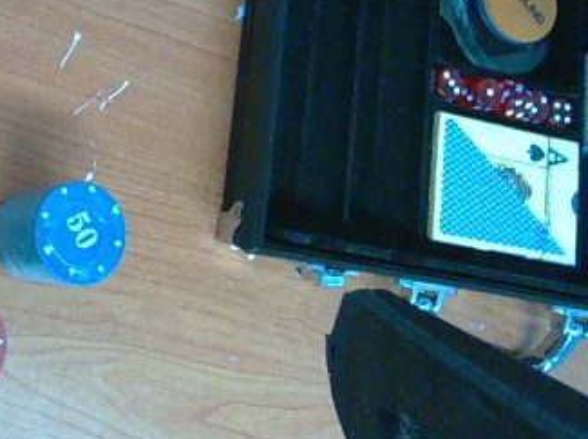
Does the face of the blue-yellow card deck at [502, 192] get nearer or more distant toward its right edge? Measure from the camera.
More distant.
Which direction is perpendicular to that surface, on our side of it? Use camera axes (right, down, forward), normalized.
x=0.59, y=0.04, z=-0.80
